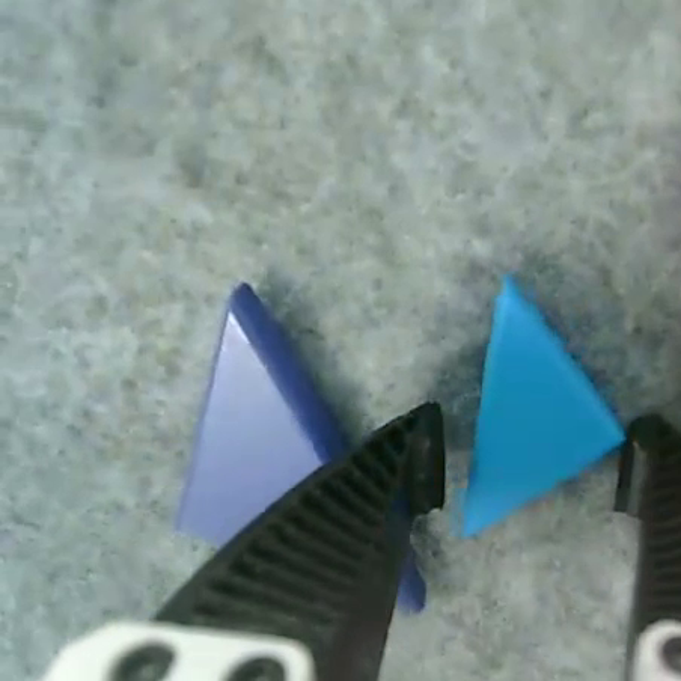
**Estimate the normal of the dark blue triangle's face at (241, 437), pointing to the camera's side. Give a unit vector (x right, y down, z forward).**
x=-0.38, y=0.32, z=-0.87

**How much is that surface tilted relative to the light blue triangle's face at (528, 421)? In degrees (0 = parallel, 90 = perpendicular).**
5°

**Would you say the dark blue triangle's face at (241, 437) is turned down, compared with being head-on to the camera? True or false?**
True

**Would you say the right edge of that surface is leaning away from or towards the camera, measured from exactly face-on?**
Towards

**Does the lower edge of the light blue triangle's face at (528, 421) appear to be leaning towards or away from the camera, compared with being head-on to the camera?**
Away

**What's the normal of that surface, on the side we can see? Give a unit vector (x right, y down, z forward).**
x=-0.30, y=0.30, z=-0.90

